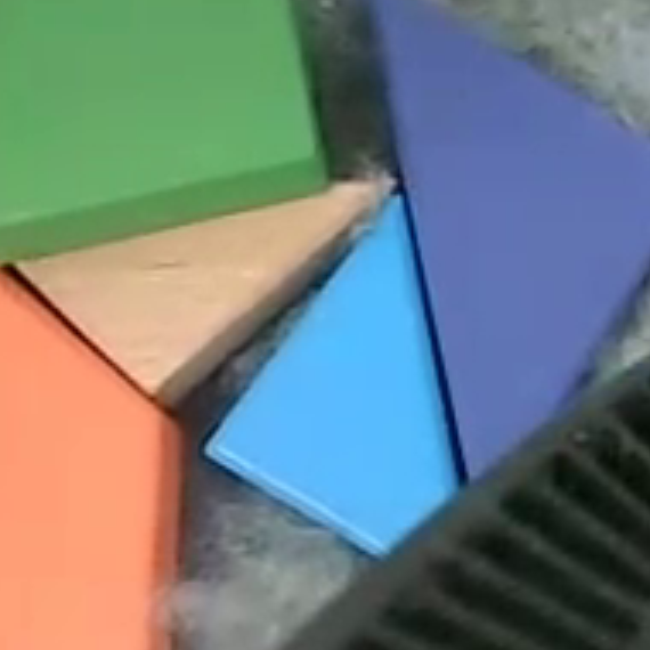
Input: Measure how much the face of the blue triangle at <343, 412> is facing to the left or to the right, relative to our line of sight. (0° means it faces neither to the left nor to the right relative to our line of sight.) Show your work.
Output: Normal (right, down, forward): (-0.12, -0.19, -0.97)
Result: Left by 6°
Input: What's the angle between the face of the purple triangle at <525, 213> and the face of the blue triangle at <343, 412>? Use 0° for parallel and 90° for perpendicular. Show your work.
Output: Normal (right, down, forward): (-0.14, -0.20, -0.97)
Other normal: (-0.12, -0.19, -0.97)
Result: 1°
